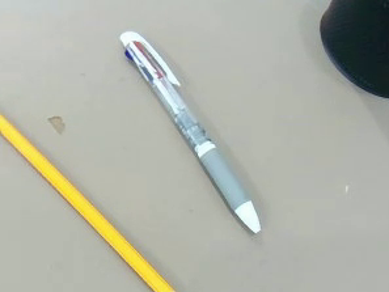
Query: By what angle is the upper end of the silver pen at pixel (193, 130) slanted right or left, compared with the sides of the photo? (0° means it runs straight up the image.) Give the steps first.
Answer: Ends: upper (126, 30); lower (255, 233)
Result: 33 degrees left
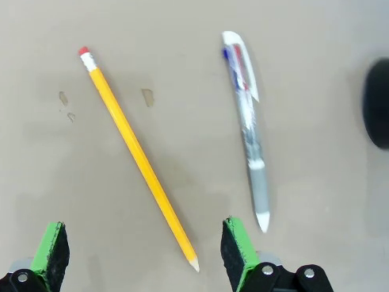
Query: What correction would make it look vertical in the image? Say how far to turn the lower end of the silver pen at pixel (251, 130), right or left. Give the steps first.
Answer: Ends: lower (263, 232); upper (229, 30)
Result: turn it 10 degrees left
